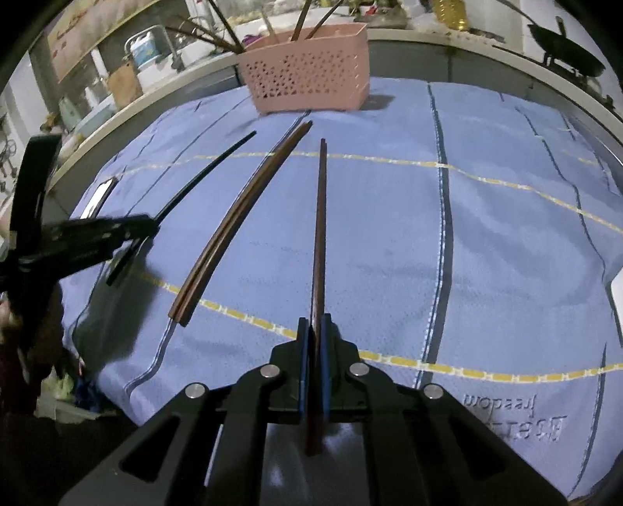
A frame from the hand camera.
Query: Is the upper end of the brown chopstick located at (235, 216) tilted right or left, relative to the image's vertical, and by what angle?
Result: right by 33 deg
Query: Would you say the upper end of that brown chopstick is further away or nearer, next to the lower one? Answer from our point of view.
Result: further away
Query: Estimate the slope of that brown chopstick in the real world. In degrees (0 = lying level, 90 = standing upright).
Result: 0 deg
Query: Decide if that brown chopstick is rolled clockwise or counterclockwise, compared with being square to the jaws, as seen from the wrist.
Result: clockwise
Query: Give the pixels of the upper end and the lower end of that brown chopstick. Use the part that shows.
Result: (309, 120) and (175, 322)
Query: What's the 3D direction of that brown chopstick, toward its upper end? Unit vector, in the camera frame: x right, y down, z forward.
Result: [0.36, -0.82, 0.45]
